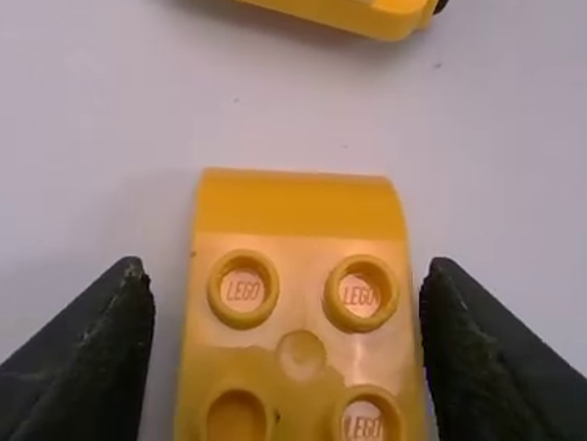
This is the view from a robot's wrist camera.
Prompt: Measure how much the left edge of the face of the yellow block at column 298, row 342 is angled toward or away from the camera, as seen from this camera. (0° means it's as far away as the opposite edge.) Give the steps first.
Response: Normal (right, down, forward): (0.08, -0.25, -0.97)
Result: 5° toward

